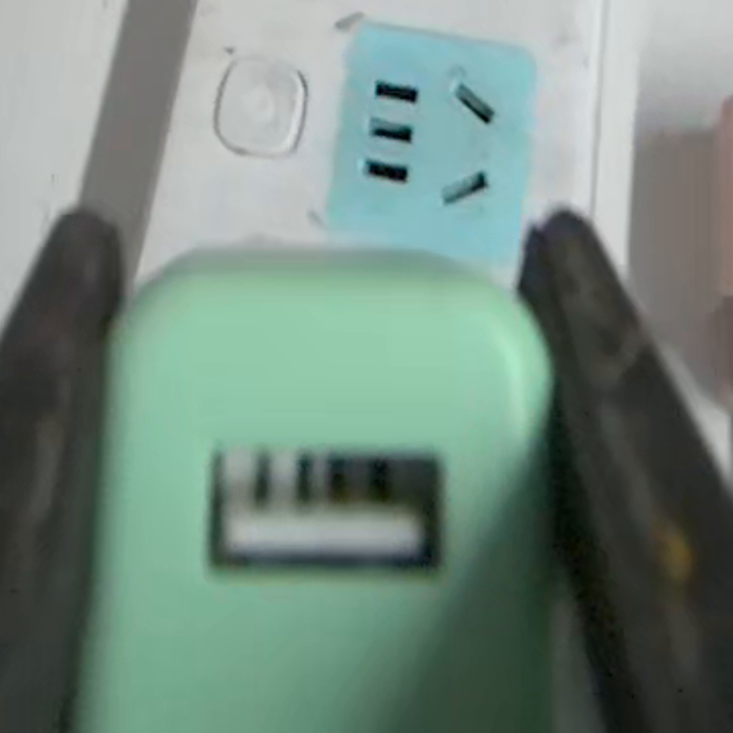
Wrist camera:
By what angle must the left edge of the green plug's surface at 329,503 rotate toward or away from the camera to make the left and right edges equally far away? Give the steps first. Normal (right, down, forward): (0.10, 0.28, -0.95)
Result: turn it away from the camera by 5°
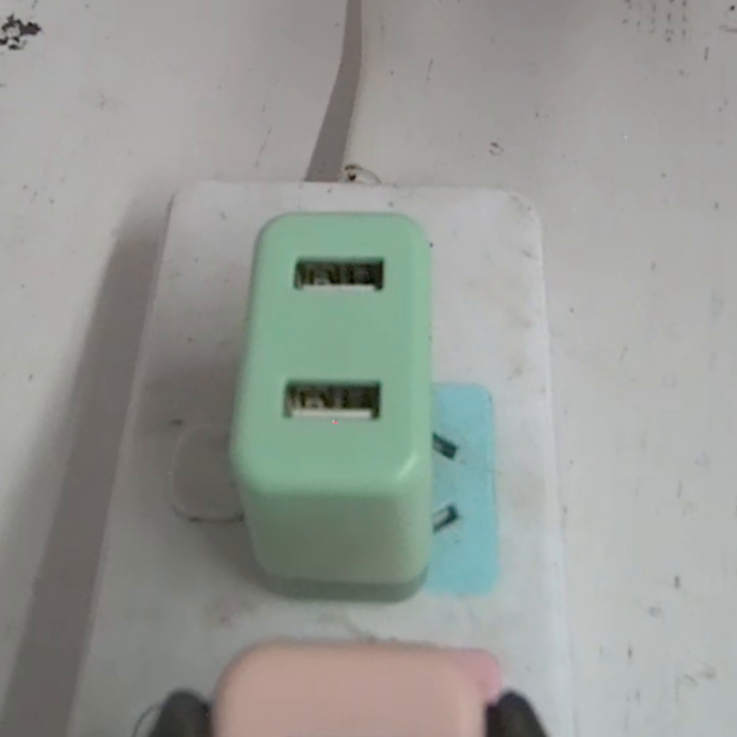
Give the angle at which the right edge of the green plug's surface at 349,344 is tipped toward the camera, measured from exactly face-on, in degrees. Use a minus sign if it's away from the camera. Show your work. Normal (right, down, forward): (-0.01, -0.43, -0.90)
Result: 2
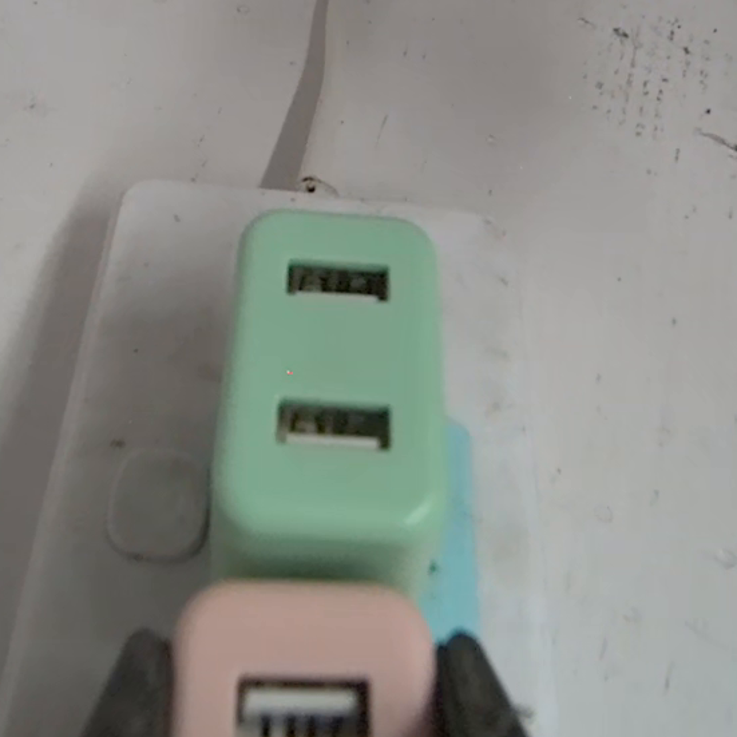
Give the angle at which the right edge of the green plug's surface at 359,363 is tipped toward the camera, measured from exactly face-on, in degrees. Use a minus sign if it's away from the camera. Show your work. Normal (right, down, forward): (0.09, -0.48, -0.87)
Result: -5
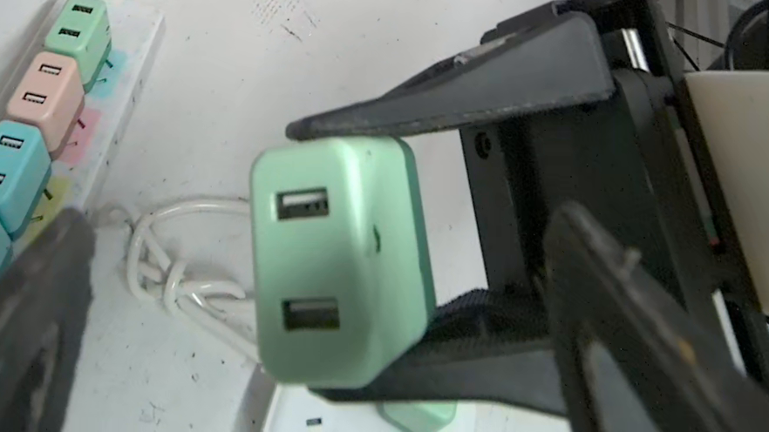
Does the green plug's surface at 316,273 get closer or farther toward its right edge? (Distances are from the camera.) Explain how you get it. Normal (right, down, forward): (-0.18, 0.20, -0.96)
Result: closer
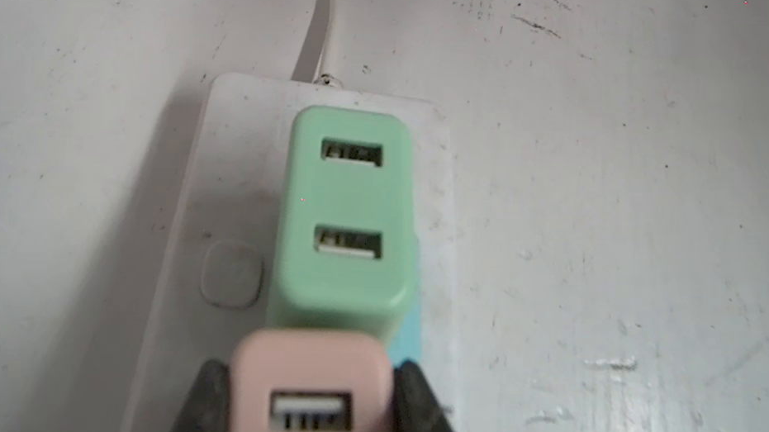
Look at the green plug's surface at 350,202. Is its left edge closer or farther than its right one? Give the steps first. Normal (right, down, forward): (0.24, -0.42, -0.87)
Result: closer
